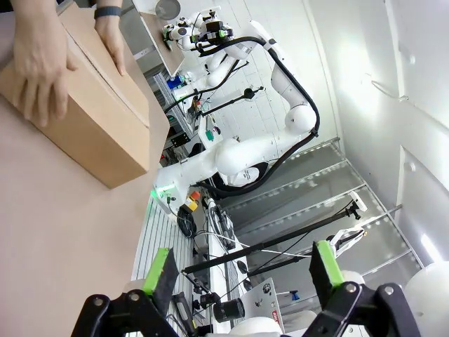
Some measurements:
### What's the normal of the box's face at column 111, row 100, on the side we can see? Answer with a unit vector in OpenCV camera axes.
[0.91, -0.40, -0.16]

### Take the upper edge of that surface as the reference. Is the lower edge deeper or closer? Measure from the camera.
Closer

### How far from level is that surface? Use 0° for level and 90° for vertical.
2 degrees

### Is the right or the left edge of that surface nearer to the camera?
The left edge

